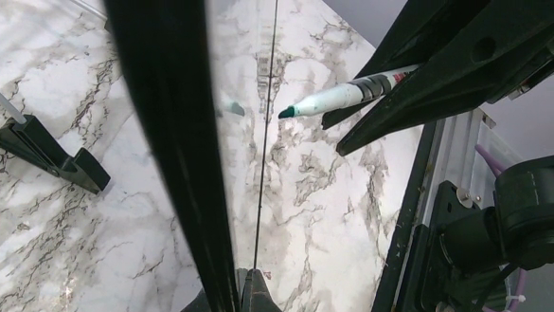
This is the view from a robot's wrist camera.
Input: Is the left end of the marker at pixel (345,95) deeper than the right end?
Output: No.
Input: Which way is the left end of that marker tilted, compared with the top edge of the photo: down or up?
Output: Down.
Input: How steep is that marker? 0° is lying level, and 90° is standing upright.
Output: 4°.
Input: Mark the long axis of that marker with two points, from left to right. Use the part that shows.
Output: (278,116) and (420,71)
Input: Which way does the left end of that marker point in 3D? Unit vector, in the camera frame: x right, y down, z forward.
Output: (-0.74, 0.28, -0.61)
